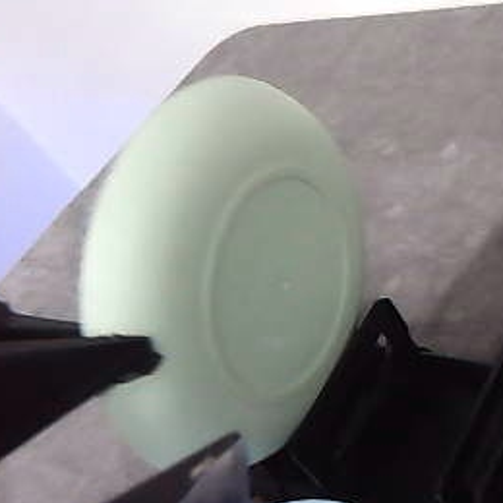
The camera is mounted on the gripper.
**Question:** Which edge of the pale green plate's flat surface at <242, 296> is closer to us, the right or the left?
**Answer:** The left edge

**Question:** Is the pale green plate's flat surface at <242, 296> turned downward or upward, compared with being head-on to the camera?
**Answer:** Downward

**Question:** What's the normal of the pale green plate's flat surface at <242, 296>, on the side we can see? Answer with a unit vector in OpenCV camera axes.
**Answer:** [0.68, 0.14, -0.72]

